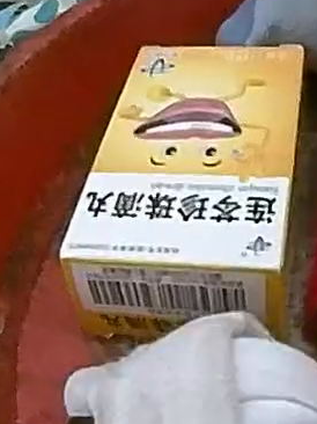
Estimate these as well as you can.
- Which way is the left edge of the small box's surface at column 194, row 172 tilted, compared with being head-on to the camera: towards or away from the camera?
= away
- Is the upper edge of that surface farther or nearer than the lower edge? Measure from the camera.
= farther
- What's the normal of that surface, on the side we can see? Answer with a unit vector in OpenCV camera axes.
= x=-0.15, y=-0.69, z=-0.70
